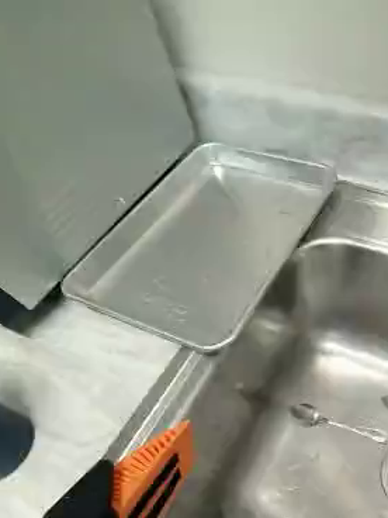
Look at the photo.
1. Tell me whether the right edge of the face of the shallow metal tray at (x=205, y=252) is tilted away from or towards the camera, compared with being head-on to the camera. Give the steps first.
Normal (right, down, forward): [-0.33, -0.68, -0.65]
Result: Towards
